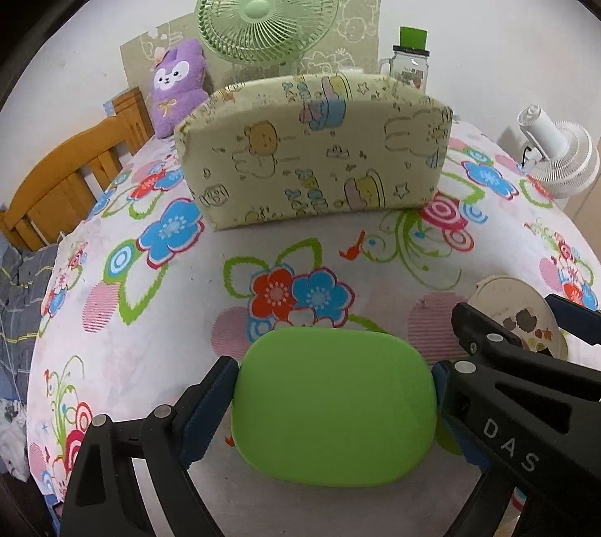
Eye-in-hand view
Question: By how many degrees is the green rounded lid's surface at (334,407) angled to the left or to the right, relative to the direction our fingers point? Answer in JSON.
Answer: {"direction": "none", "degrees": 0}

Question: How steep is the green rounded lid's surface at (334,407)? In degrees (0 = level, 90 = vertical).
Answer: 5°

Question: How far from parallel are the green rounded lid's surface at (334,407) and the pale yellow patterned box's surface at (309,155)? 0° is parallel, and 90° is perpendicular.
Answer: 87°

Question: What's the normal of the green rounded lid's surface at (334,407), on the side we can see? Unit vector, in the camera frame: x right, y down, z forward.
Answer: (-0.10, -0.55, -0.83)

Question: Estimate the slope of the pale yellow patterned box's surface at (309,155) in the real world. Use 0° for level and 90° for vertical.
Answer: 89°

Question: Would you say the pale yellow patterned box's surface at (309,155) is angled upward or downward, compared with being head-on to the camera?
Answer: down

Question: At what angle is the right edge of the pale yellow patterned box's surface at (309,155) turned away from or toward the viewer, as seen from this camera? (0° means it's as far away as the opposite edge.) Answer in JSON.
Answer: {"direction": "away", "degrees": 6}

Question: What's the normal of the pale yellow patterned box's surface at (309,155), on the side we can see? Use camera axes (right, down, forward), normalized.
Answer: (0.09, 0.80, -0.60)

